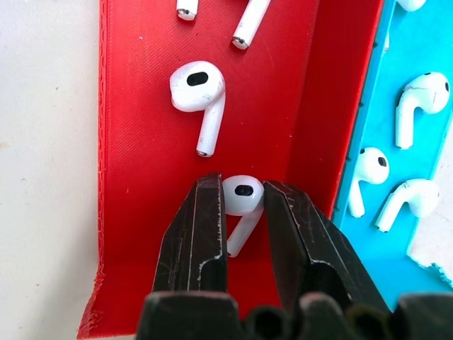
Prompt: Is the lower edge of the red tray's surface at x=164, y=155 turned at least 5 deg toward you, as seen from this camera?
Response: No.

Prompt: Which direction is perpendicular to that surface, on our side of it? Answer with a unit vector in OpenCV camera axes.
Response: (0.23, 0.28, -0.93)

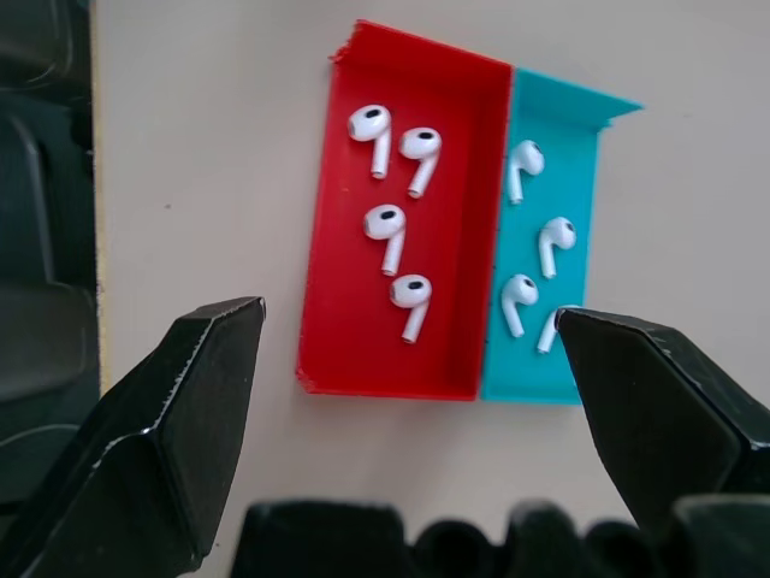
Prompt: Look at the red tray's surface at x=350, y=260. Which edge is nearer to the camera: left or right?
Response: The left edge.

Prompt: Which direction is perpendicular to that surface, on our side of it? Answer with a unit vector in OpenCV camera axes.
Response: (0.28, 0.01, -0.96)

